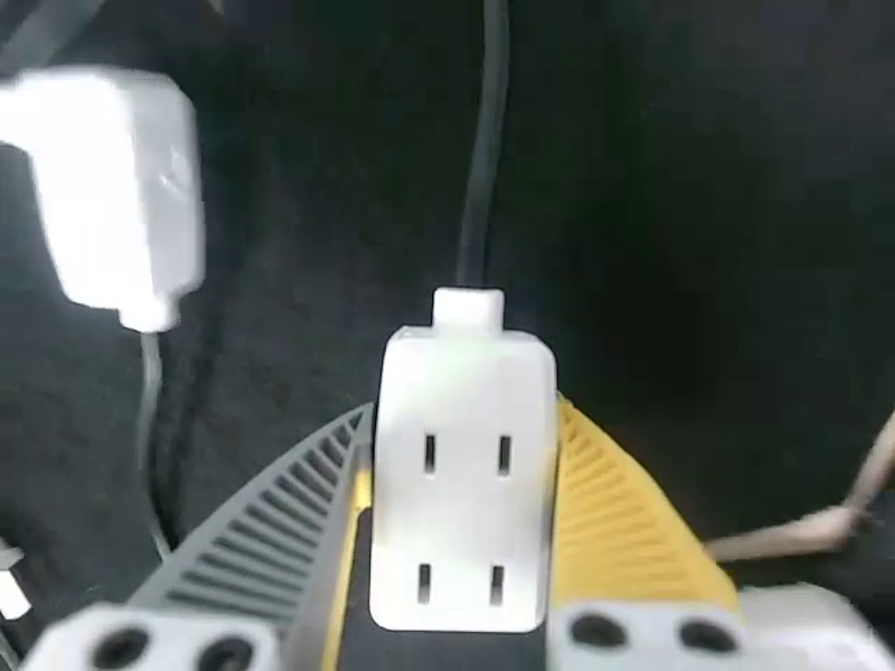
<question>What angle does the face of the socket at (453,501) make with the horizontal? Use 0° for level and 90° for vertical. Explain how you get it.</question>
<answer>Normal (right, down, forward): x=-0.03, y=0.13, z=-0.99
Up: x=-0.10, y=0.25, z=-0.96
Result: 8°</answer>
